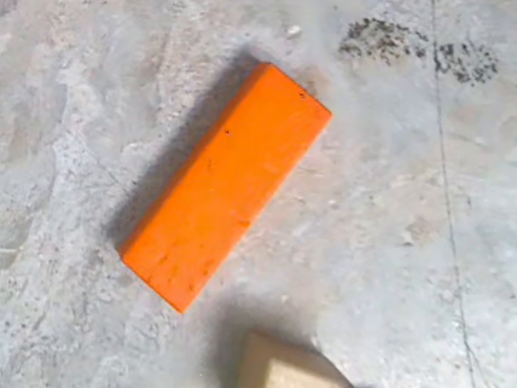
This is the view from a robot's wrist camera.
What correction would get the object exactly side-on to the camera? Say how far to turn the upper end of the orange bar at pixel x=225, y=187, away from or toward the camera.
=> Turn it 1 deg toward the camera
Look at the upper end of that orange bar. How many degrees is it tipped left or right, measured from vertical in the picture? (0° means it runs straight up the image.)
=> 37 deg right
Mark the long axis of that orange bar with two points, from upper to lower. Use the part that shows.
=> x=301, y=87 and x=150, y=287
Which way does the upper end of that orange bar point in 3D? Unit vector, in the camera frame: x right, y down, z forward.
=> x=0.62, y=-0.78, z=0.03
